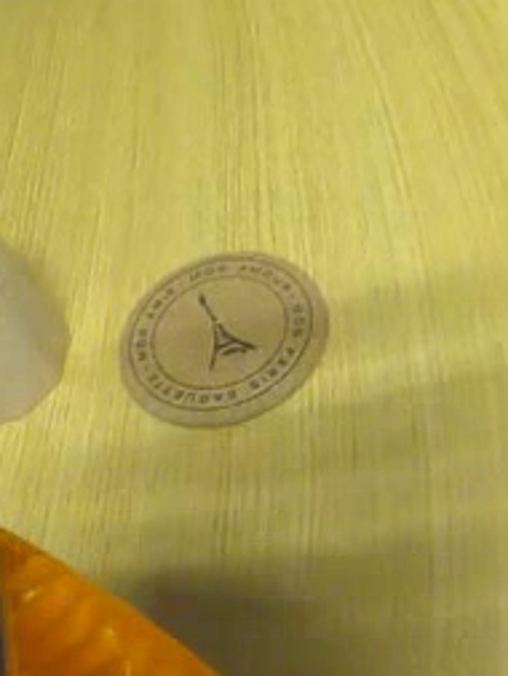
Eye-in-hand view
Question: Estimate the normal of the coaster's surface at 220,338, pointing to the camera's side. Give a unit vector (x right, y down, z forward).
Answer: [-0.28, -0.48, -0.83]

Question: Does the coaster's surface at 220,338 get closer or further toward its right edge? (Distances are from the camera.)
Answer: closer

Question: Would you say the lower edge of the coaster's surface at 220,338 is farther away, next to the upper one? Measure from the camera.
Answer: no

